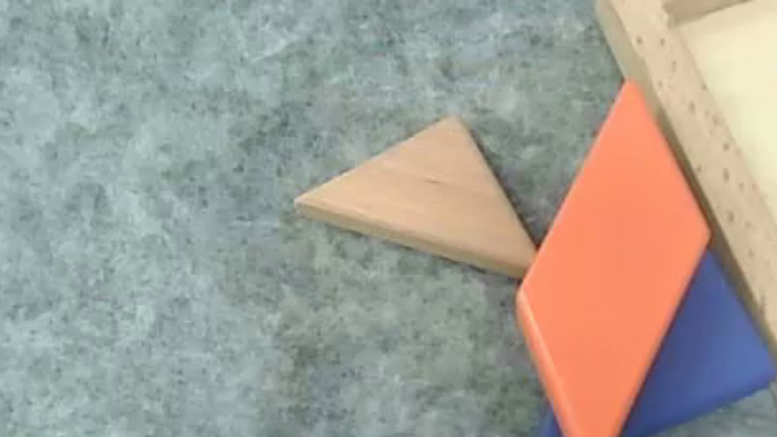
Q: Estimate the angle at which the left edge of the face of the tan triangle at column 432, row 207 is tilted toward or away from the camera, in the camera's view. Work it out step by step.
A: Normal (right, down, forward): [-0.04, -0.36, -0.93]
Result: 0 degrees
